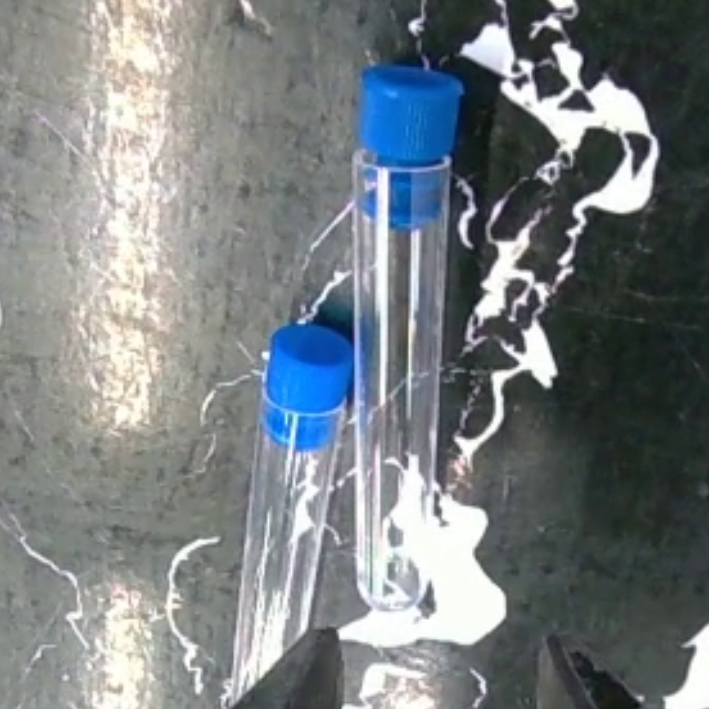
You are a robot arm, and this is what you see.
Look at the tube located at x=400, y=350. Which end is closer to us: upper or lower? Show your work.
Ends: lower x=391, y=610; upper x=409, y=69
Axis, upper to lower (right, down, forward): (0.00, 0.84, 0.54)
Result: upper
